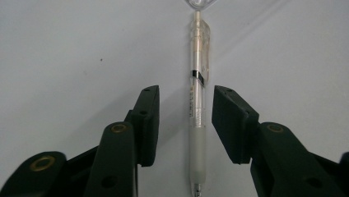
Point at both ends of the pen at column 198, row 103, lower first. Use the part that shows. column 195, row 196 and column 200, row 11
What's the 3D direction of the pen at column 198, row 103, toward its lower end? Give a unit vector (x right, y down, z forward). x=-0.05, y=0.99, z=-0.15
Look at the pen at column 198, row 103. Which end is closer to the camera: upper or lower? the lower end
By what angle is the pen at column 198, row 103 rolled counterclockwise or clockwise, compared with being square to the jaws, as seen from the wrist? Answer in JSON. {"direction": "clockwise", "degrees": 3}
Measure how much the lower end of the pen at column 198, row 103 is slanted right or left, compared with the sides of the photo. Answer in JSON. {"direction": "left", "degrees": 2}
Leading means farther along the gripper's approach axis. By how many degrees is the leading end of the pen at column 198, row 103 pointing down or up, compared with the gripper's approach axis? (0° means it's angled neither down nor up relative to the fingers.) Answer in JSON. {"direction": "up", "degrees": 64}
